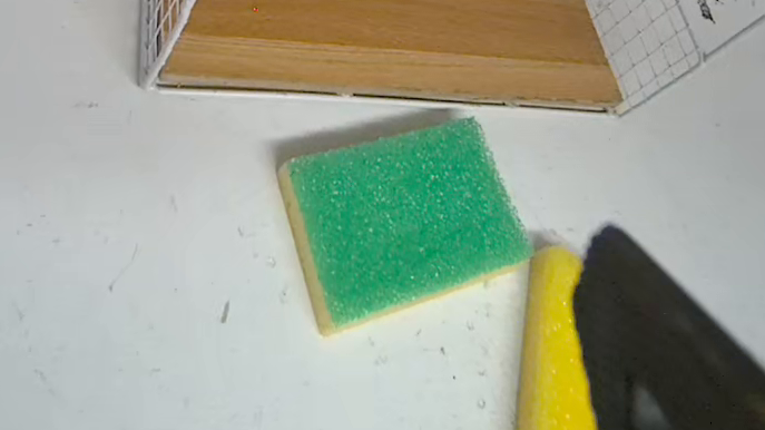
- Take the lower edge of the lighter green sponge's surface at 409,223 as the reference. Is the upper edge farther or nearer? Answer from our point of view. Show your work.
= Normal (right, down, forward): (0.44, -0.28, -0.85)
Result: Farther
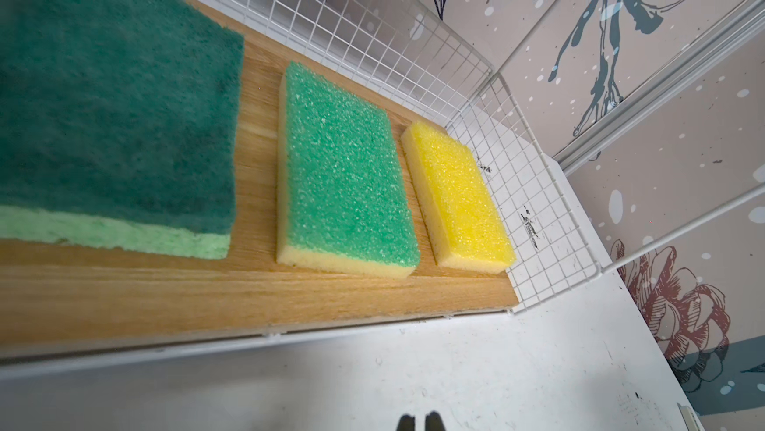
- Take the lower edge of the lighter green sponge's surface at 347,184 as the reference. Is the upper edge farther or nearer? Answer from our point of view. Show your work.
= Normal (right, down, forward): (0.53, -0.55, -0.64)
Result: Farther
